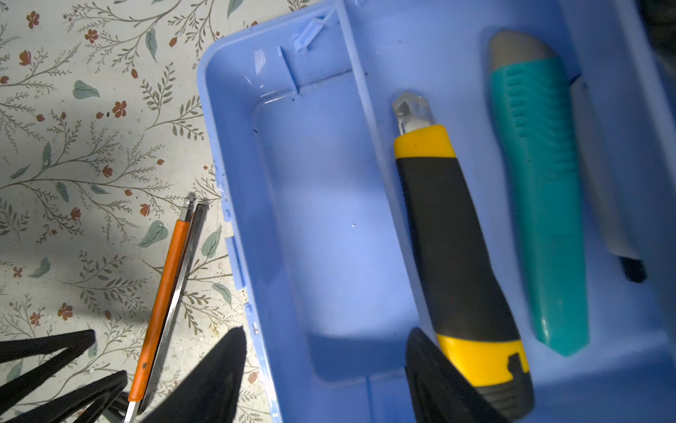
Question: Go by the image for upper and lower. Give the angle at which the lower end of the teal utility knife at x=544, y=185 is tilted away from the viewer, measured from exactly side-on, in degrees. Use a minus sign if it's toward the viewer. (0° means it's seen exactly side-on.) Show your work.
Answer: Ends: lower x=568, y=356; upper x=521, y=20
Axis, upper to lower (right, down, forward): x=0.14, y=0.99, z=0.02
Result: 2

